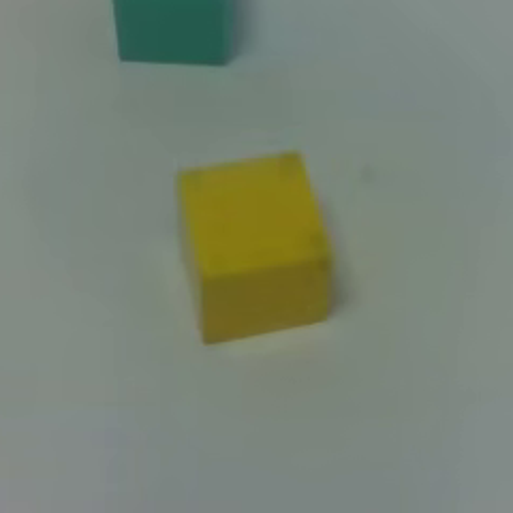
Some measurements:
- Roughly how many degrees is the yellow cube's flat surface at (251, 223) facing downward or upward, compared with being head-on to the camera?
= Up by 36 deg.
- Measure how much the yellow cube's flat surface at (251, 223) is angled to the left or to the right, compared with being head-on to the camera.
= Right by 3 deg.
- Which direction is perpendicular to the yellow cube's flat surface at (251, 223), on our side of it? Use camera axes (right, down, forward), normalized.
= [0.05, -0.56, -0.82]
